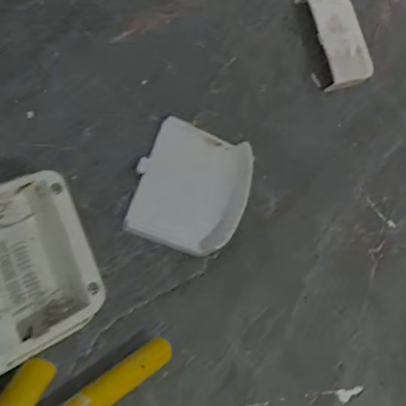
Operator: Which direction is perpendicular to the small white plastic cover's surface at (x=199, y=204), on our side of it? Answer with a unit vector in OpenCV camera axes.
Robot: [0.56, -0.30, -0.77]
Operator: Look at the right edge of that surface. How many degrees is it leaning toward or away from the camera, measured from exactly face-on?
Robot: away from the camera by 36°
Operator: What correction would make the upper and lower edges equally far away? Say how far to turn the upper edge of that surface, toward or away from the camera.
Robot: turn it toward the camera by 21°
